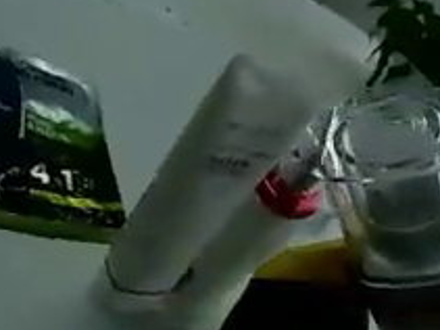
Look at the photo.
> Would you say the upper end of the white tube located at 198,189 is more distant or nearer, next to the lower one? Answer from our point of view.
nearer
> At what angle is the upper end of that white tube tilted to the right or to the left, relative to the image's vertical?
36 degrees right
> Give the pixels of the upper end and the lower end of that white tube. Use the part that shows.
284,75 and 120,305
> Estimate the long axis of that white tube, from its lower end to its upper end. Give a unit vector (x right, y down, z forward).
x=0.52, y=-0.67, z=-0.53
